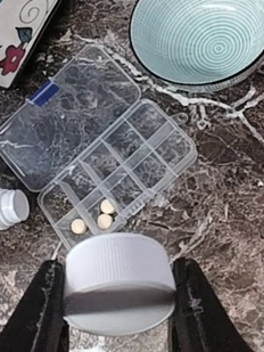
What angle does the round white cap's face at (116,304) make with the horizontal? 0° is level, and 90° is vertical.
61°
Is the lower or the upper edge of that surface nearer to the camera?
upper
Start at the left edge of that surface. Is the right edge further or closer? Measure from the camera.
further
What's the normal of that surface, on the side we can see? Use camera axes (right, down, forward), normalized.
[0.12, 0.65, -0.75]
